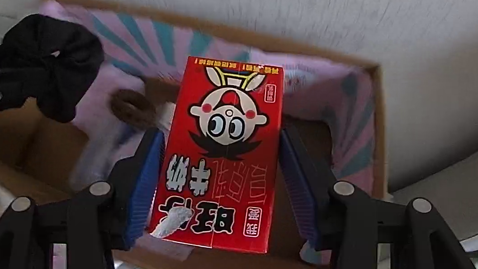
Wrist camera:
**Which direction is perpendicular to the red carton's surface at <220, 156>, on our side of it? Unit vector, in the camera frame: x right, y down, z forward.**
x=0.04, y=-0.26, z=-0.97

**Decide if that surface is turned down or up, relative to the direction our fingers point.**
up

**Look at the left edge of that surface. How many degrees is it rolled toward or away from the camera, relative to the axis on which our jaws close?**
1 degree away

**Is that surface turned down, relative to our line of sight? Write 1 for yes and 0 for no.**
0

